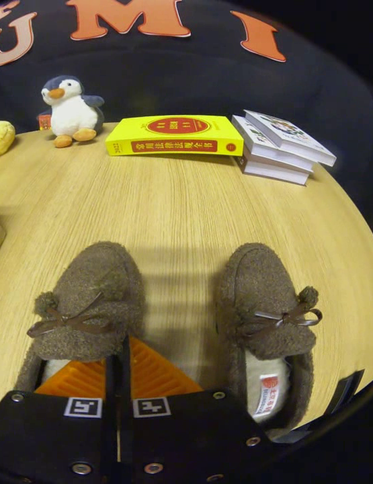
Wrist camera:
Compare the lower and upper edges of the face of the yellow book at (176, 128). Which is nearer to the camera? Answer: The lower edge.
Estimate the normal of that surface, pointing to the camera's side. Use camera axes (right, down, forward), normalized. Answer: [0.02, -0.60, -0.80]
